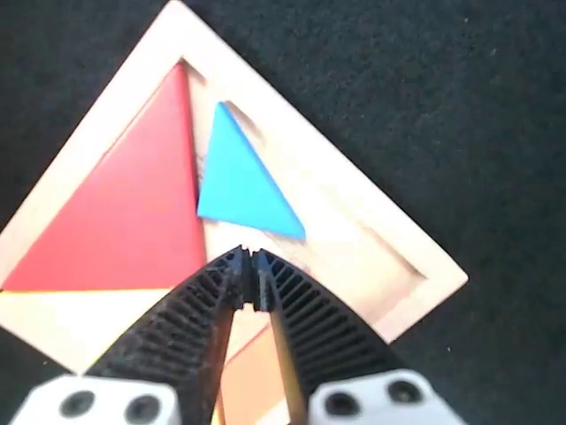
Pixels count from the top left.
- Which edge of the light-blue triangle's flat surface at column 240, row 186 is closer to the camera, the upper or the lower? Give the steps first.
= Normal (right, down, forward): [0.03, 0.36, -0.93]
Result: upper
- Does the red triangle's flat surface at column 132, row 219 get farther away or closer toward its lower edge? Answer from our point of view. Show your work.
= Normal (right, down, forward): [0.03, 0.37, -0.93]
Result: farther away
